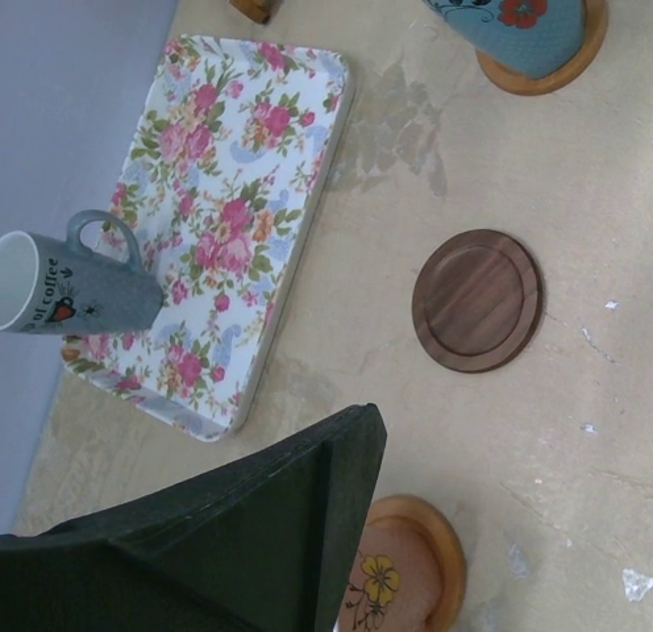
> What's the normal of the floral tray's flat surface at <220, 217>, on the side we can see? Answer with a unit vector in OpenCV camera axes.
[-0.67, -0.15, -0.73]
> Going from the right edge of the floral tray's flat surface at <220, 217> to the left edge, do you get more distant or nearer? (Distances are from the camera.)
more distant
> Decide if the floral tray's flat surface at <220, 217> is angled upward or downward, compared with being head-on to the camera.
up
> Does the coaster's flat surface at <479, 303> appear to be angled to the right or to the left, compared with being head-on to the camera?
left
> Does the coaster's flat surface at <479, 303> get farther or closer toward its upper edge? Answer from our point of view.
farther
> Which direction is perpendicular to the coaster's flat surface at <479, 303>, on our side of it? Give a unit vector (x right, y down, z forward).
[-0.68, -0.16, -0.71]
